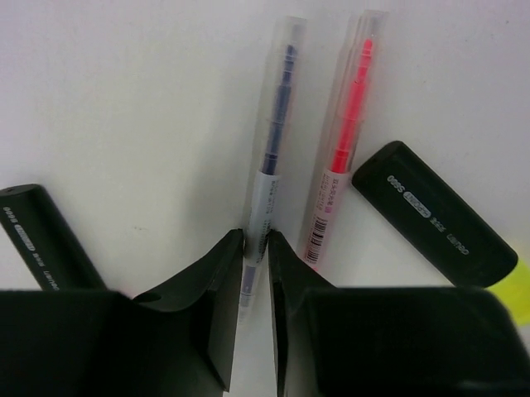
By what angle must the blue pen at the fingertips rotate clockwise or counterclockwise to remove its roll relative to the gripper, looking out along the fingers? turn it 11° counterclockwise
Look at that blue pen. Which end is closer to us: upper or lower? the upper end
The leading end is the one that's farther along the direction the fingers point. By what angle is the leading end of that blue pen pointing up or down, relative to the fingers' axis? 67° up
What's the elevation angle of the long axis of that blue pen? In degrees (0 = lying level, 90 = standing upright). 5°
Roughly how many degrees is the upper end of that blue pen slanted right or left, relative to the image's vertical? 10° right
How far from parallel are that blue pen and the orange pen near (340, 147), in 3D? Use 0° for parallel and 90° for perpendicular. 2°
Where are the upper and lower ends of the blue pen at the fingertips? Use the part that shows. (296, 18) and (242, 319)
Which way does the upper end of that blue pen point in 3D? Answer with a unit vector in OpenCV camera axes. (0.16, -0.88, -0.44)
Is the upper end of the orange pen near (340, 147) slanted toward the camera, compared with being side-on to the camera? yep
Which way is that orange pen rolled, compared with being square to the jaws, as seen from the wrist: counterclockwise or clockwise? clockwise
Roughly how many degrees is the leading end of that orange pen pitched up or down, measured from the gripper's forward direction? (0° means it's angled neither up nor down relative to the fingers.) 65° up
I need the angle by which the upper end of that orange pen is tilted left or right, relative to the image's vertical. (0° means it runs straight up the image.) 14° right
